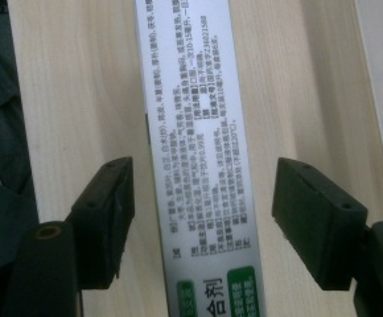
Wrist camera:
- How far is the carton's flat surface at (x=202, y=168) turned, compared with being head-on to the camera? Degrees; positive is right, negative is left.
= 8
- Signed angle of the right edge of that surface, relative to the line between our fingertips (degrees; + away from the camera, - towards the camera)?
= 3
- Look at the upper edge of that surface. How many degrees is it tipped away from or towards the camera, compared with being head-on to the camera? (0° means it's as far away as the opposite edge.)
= 2° towards the camera
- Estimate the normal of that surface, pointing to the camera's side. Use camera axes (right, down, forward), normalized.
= (0.11, -0.01, -0.99)
